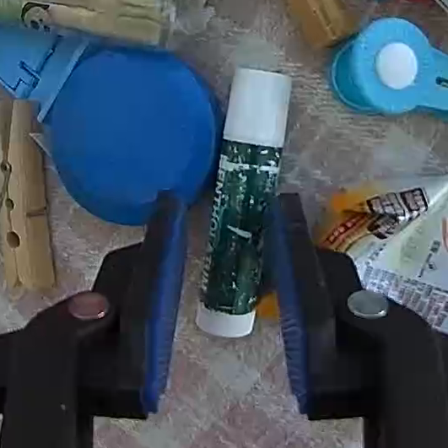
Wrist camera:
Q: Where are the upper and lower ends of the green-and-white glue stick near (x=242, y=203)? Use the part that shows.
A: (x=262, y=68) and (x=220, y=337)
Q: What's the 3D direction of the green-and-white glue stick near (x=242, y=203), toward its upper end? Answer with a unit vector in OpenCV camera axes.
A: [0.15, -0.96, -0.22]
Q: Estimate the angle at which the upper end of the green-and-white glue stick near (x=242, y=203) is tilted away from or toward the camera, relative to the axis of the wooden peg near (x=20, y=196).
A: 2 degrees toward the camera.
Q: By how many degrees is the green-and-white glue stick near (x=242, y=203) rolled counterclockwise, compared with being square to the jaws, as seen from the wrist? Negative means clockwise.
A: -9
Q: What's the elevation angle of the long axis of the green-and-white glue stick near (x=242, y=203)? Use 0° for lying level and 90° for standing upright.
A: 1 degree.
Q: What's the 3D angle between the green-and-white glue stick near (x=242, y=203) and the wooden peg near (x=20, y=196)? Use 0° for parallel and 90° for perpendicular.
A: 13 degrees.
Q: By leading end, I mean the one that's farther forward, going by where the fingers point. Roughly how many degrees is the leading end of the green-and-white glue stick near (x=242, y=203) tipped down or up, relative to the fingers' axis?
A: 71 degrees up.
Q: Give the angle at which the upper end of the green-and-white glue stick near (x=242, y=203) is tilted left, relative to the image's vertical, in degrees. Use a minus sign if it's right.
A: -9
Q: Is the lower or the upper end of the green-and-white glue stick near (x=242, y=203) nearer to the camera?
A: The upper end.
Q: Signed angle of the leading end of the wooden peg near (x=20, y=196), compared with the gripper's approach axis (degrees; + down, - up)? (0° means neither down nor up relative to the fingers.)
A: -69
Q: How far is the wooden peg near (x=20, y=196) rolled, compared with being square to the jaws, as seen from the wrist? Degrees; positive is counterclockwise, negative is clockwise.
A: 5
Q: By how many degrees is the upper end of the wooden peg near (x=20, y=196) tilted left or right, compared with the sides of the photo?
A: 5 degrees left.
